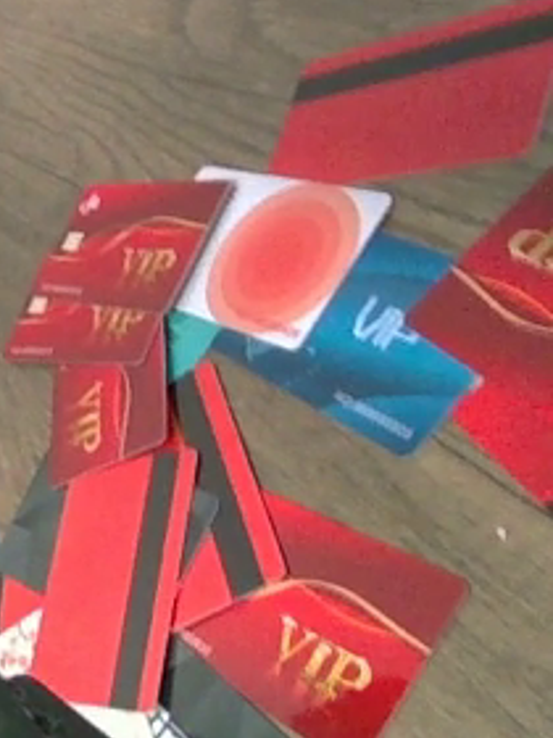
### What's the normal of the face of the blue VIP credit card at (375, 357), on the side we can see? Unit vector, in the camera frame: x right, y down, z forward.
x=-0.59, y=-0.41, z=-0.70

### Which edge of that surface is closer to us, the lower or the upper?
Lower

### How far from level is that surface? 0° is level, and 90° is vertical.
1 deg

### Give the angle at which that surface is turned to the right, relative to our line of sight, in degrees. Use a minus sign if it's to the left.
-36

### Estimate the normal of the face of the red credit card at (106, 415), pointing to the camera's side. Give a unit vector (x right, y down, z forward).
x=-0.60, y=-0.42, z=-0.68

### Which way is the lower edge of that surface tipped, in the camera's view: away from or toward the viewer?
Toward

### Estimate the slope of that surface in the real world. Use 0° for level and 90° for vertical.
2 deg

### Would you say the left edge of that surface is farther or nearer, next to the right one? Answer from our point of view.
Farther

